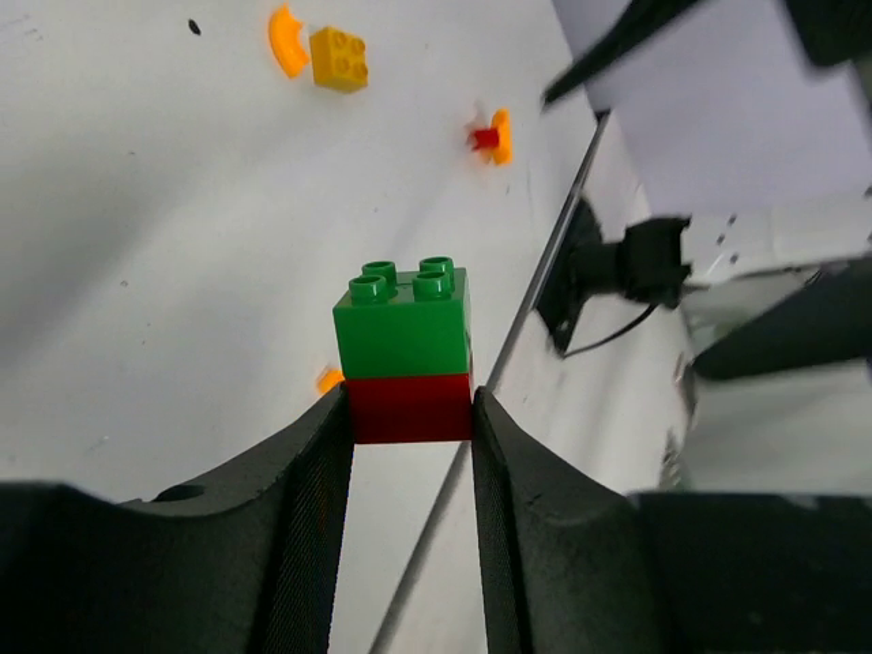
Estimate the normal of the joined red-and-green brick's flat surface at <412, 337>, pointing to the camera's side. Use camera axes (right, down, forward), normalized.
(-0.09, 0.32, -0.94)

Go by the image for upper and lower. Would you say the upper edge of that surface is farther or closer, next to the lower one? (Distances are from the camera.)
Closer.

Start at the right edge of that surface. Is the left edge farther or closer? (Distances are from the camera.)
Farther.

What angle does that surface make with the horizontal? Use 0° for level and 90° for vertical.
60°.

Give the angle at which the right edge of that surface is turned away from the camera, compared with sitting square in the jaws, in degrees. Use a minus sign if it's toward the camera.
-5

